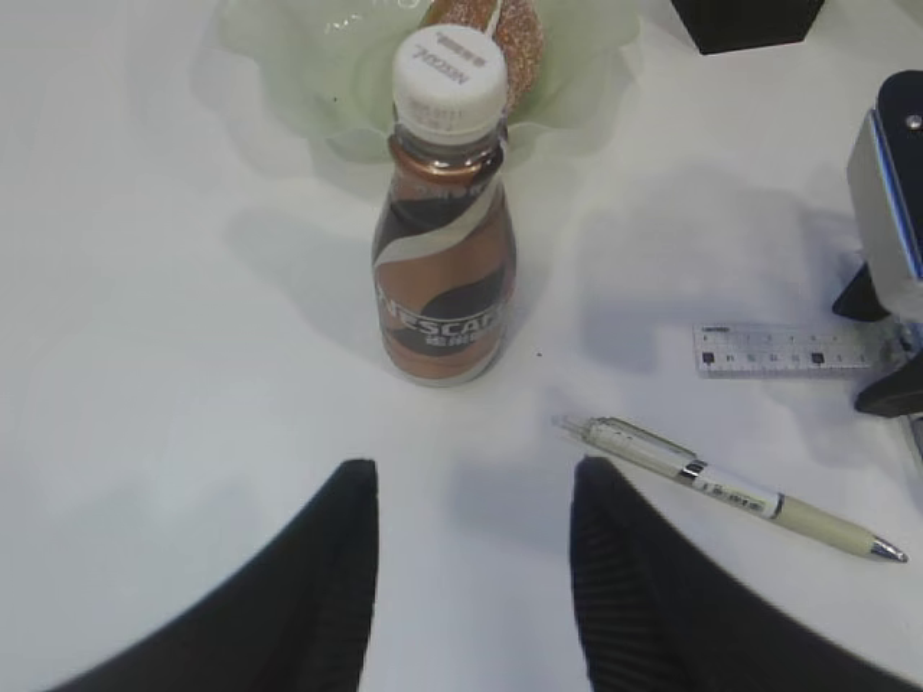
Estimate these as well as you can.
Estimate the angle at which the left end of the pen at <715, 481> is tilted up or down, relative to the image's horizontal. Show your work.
Ends: left <557, 412>; right <906, 563>
Result: 23 deg up
